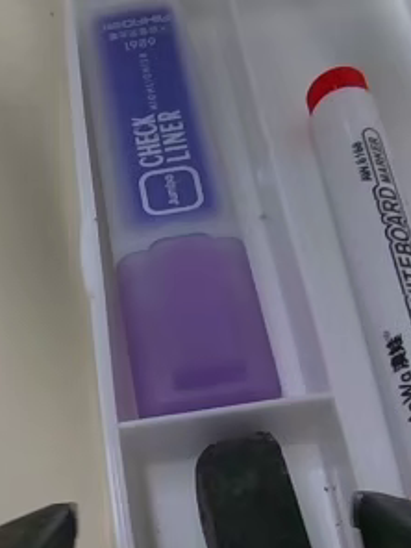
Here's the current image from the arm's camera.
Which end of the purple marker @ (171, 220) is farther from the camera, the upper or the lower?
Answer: Upper.
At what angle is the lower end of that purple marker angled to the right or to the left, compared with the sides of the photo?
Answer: 10° right.
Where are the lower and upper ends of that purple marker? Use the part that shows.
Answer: (206, 411) and (131, 1)
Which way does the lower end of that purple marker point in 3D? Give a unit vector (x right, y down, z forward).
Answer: x=0.17, y=0.81, z=-0.56
